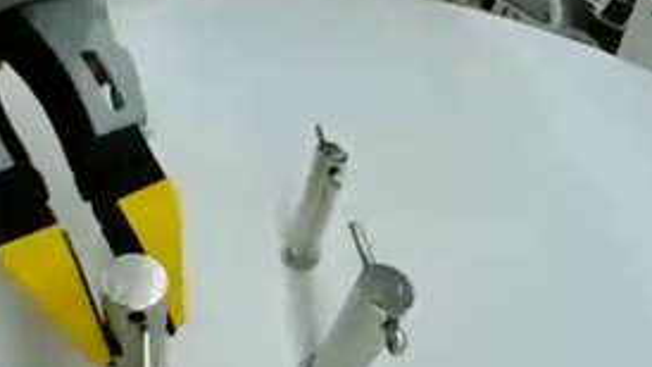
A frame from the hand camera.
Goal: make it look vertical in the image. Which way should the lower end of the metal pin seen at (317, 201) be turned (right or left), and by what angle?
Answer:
turn it right by 18 degrees
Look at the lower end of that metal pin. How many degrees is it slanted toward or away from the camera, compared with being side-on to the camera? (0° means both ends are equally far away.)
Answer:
away by 41 degrees
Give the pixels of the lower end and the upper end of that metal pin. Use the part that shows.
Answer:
(294, 268) and (338, 133)
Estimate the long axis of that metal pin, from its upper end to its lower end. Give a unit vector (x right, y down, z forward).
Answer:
(-0.25, 0.75, 0.61)
